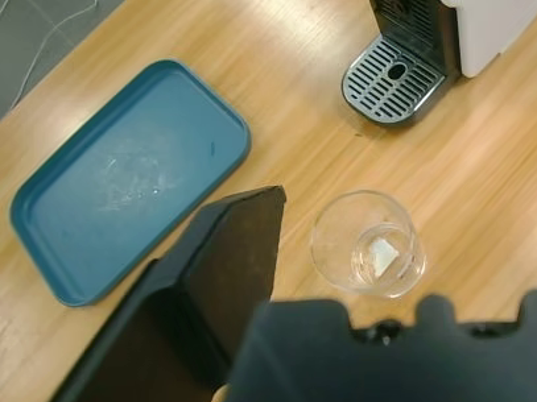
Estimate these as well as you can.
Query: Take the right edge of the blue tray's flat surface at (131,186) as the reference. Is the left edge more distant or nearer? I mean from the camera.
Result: more distant
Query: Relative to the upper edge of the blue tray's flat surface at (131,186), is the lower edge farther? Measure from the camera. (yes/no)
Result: no
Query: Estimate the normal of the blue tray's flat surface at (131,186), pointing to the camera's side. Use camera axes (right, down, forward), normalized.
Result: x=-0.47, y=-0.30, z=-0.83
